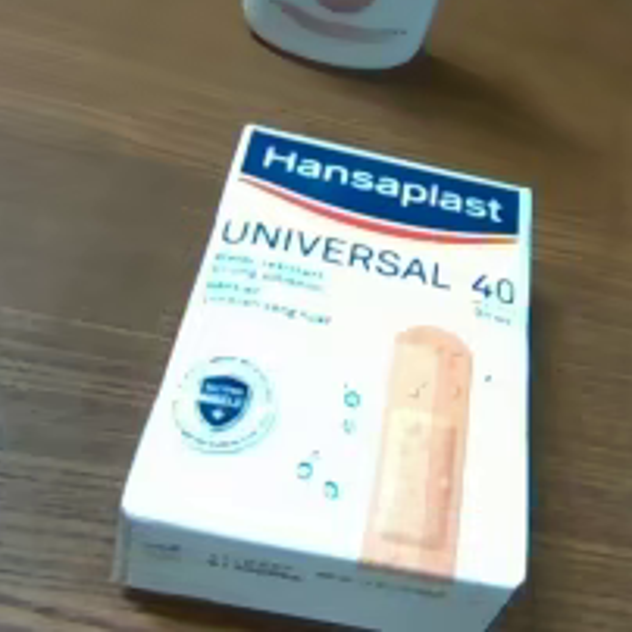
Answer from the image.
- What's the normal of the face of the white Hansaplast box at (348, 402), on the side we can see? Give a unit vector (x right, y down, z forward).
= (0.14, -0.51, -0.85)
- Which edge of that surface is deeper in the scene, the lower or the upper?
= upper
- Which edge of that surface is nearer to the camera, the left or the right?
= left
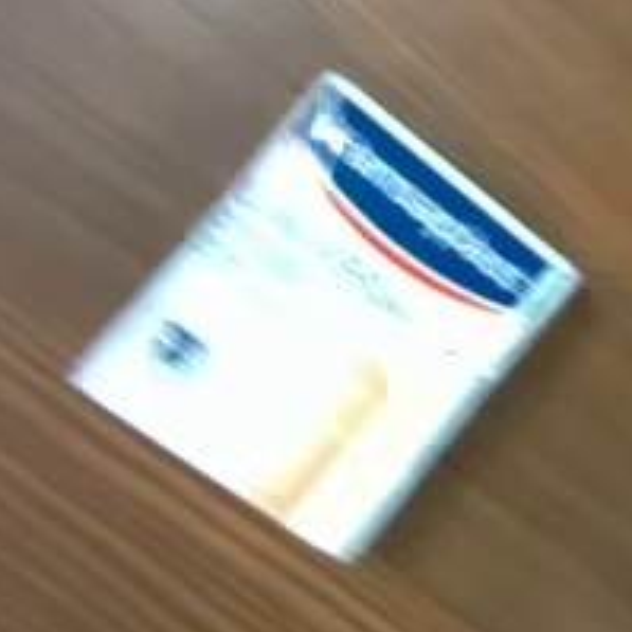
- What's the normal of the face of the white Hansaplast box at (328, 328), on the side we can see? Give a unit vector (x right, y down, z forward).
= (-0.21, 0.14, -0.97)
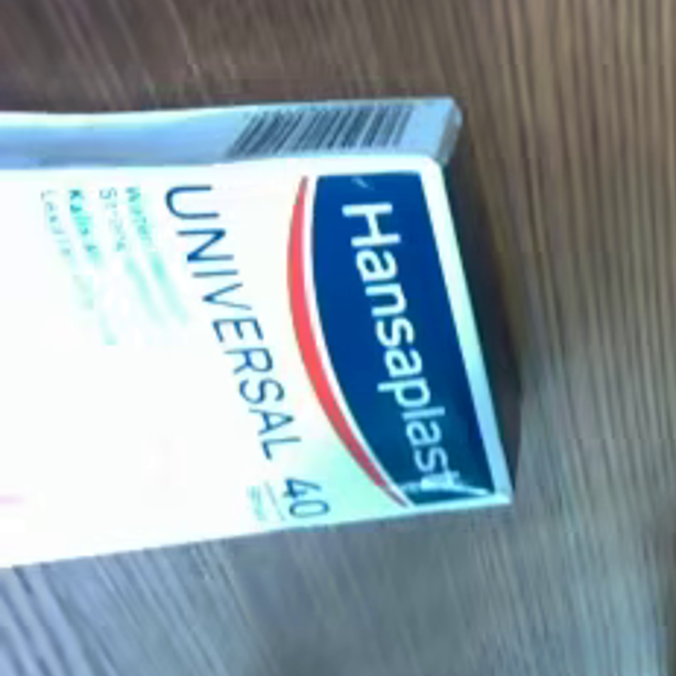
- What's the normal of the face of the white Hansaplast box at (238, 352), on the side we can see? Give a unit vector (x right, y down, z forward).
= (-0.22, 0.48, -0.85)
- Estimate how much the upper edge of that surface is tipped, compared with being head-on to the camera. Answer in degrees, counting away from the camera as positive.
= -31
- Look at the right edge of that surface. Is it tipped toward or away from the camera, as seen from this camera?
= toward
